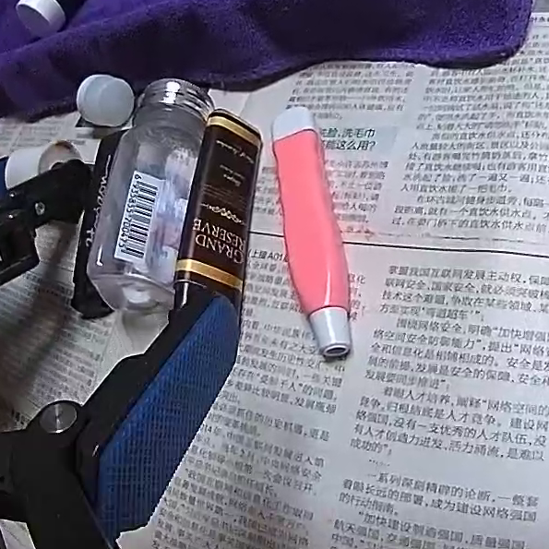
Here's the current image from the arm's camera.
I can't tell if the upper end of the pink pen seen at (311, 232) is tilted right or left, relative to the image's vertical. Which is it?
Left
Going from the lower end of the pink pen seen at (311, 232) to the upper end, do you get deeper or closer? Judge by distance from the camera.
Deeper
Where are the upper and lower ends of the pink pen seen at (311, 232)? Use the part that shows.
(293, 106) and (336, 357)
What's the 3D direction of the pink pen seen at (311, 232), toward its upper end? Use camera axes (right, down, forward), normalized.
x=-0.11, y=-0.89, z=0.45
